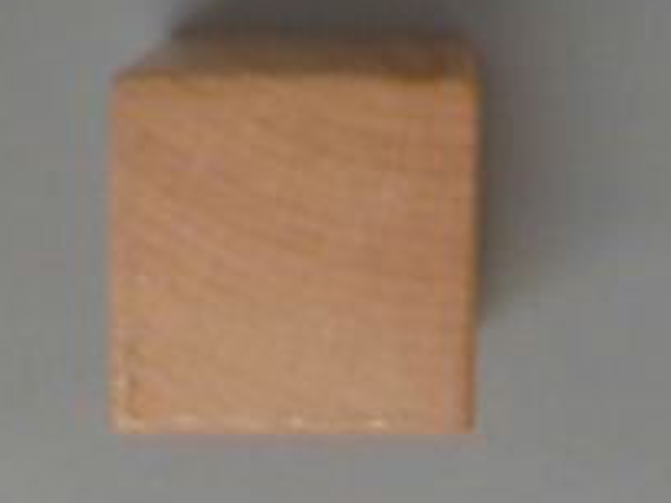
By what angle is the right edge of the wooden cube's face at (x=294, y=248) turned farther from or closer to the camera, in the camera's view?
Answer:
Closer to the camera by 5 degrees
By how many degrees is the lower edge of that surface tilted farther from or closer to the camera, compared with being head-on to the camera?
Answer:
Farther from the camera by 12 degrees
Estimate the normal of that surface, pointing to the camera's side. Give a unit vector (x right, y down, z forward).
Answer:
x=-0.06, y=0.20, z=-0.98
